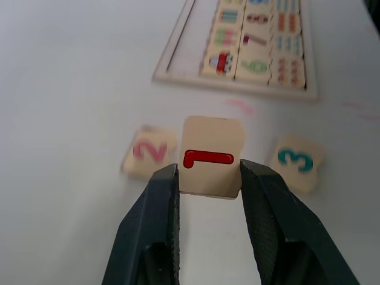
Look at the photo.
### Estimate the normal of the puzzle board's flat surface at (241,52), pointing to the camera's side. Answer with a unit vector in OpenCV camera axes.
x=-0.03, y=-0.54, z=-0.84

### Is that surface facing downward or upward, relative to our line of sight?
Upward.

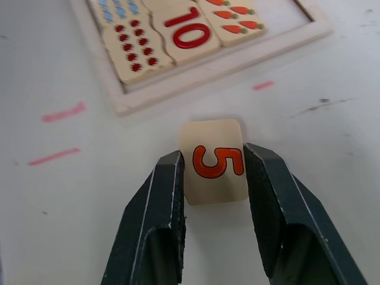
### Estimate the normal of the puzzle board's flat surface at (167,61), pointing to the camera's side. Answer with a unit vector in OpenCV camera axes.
x=0.03, y=-0.29, z=-0.96

